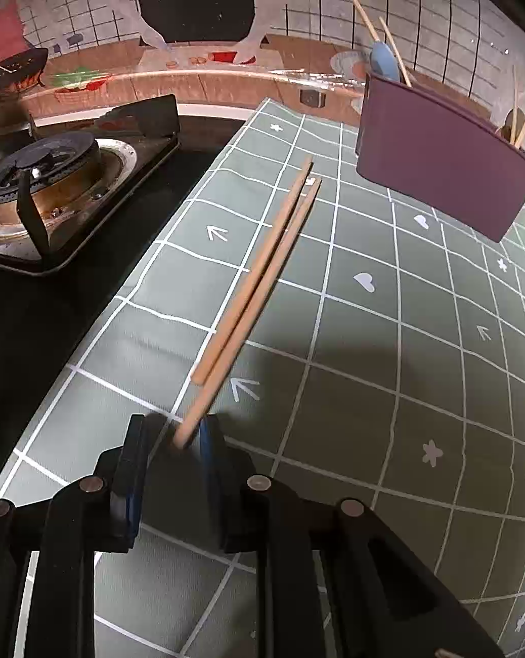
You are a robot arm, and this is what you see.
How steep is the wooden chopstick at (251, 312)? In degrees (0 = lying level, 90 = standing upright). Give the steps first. Ends: lower (176, 446); upper (318, 176)
Axis, upper to lower (right, down, forward): x=-0.37, y=0.74, z=-0.56
Up: x=0.14, y=-0.54, z=-0.83
Result: 1 degree
